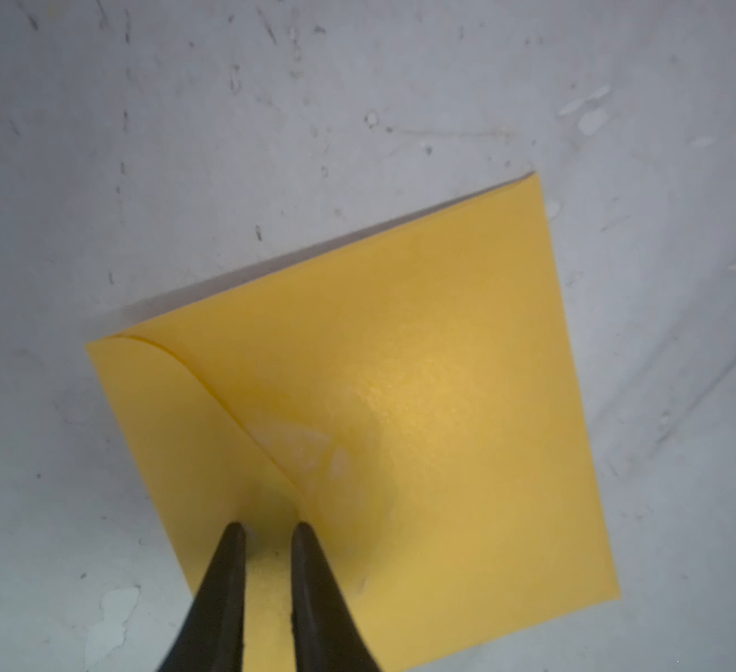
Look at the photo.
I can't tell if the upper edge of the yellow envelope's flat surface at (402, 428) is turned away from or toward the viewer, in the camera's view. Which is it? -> toward the viewer
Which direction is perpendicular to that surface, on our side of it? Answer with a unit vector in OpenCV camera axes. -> (0.22, 0.21, -0.95)
